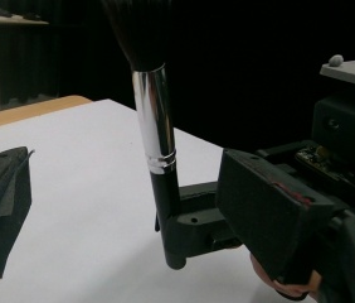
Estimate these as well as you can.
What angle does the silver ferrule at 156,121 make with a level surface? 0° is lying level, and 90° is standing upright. 70°
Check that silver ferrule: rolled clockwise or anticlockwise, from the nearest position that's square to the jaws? Anticlockwise
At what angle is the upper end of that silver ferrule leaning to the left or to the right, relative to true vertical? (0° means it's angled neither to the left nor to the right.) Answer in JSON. {"direction": "left", "degrees": 19}
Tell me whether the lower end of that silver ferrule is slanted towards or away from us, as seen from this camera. Away
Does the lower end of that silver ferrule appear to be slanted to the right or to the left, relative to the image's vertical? Right
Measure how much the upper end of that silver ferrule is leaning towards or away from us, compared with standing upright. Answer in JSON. {"direction": "towards", "degrees": 6}
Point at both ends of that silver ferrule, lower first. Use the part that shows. 164,173 and 149,67
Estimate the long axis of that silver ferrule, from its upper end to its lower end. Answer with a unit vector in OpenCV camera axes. x=0.09, y=0.84, z=0.53
